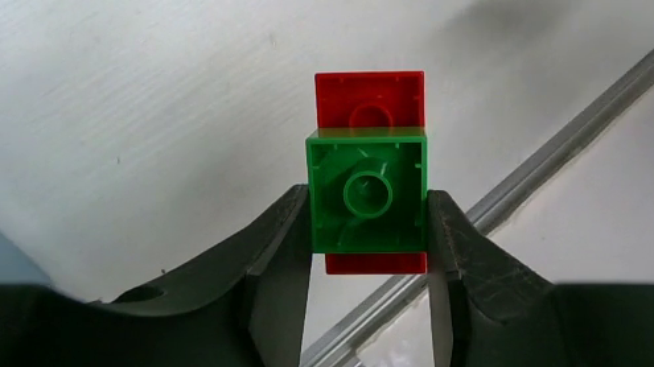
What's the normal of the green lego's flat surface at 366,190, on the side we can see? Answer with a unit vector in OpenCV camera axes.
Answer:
(-0.07, 0.27, -0.96)
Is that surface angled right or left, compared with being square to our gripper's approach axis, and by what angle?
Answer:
Right by 4°.
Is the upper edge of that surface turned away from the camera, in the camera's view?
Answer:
Nope.
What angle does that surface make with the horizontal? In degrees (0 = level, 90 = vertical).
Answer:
26°.
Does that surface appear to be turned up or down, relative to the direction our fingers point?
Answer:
Up.
